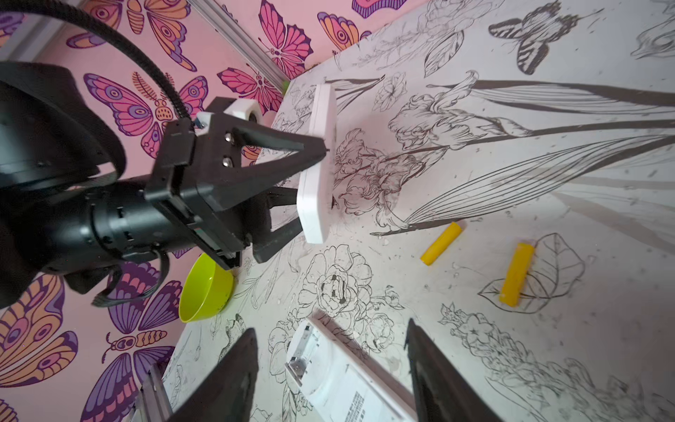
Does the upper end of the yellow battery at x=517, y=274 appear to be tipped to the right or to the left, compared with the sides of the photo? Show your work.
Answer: Ends: upper x=527, y=243; lower x=507, y=304
Result: right
